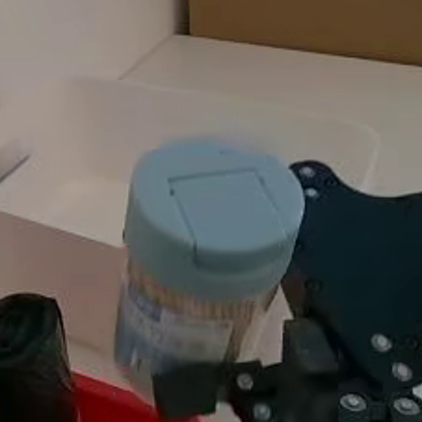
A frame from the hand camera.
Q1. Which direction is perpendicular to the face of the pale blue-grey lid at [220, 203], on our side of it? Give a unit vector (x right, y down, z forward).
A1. x=0.09, y=-0.73, z=-0.68

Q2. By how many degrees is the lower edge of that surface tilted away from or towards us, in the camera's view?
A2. 48° towards

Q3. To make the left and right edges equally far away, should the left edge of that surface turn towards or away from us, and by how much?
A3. Turn it 9° away from us

